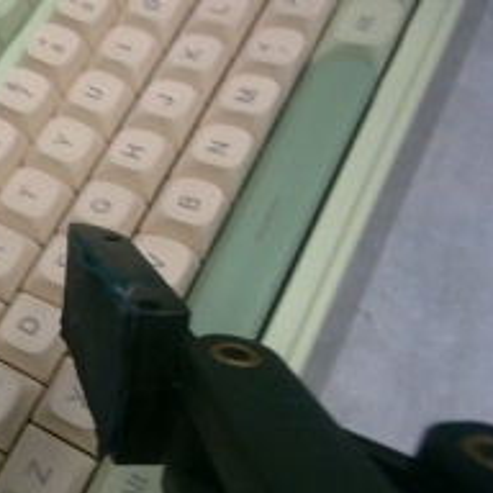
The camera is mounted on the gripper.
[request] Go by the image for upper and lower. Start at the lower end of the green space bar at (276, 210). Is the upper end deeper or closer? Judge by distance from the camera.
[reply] deeper
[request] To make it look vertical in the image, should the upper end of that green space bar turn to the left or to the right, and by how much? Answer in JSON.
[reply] {"turn": "left", "degrees": 27}
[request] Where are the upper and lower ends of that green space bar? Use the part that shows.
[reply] (352, 58) and (211, 339)
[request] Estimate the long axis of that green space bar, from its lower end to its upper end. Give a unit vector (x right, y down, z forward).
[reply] x=0.34, y=-0.77, z=0.54
